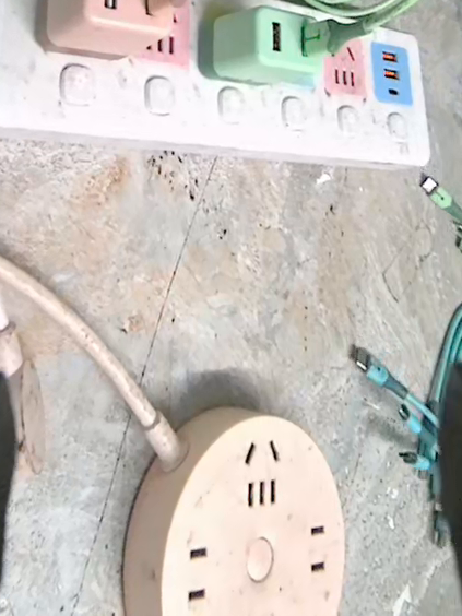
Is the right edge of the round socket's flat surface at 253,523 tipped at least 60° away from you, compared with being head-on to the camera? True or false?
False.

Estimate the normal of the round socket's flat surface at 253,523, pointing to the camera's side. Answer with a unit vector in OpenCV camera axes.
[0.62, 0.02, -0.79]

